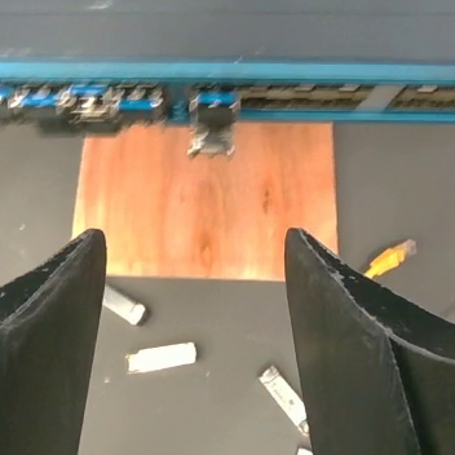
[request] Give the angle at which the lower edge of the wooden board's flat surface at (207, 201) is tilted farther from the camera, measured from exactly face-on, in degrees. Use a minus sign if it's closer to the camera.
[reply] -15
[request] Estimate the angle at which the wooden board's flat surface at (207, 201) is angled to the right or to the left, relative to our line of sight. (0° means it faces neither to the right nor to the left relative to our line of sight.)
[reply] 2° left
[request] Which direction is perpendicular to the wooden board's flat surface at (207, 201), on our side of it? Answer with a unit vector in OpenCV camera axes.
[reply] (0.01, -0.22, -0.98)
